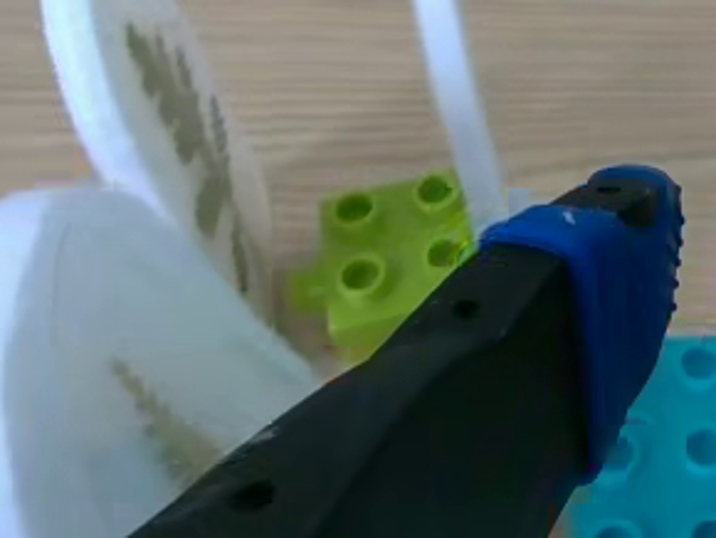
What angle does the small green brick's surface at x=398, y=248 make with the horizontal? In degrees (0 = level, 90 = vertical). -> 1 deg
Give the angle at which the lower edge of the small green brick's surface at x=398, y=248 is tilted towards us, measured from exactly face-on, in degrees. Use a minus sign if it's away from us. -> 33
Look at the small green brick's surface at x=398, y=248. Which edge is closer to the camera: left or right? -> right
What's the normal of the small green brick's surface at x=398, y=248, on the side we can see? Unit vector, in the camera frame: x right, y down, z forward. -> (-0.23, -0.52, -0.82)
